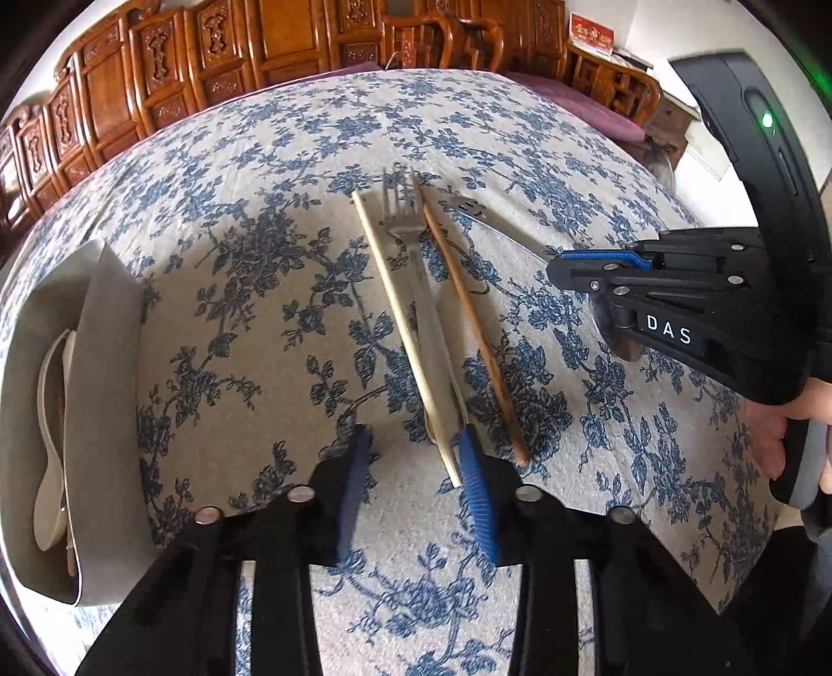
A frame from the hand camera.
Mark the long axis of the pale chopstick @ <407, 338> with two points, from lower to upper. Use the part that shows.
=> <458, 486> and <356, 190>
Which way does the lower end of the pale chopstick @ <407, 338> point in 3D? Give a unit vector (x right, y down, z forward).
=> [0.30, 0.83, -0.47]
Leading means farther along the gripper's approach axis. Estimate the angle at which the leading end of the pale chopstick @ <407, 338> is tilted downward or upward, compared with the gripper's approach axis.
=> 48° upward
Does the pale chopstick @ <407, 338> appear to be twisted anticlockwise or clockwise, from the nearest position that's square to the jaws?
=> anticlockwise
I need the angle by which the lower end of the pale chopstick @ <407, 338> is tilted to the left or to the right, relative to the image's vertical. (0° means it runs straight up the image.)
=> 19° to the right
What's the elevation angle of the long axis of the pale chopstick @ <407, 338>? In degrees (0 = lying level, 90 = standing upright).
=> 0°
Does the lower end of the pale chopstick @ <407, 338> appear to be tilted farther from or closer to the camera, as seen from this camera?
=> closer to the camera
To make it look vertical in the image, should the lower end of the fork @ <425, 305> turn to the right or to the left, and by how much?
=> turn it 13° to the left
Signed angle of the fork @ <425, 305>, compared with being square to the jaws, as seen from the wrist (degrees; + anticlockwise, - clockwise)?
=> 13
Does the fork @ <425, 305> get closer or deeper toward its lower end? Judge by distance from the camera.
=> closer
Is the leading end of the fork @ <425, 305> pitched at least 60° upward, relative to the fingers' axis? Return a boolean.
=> false
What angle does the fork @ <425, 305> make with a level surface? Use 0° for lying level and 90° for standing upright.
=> 1°
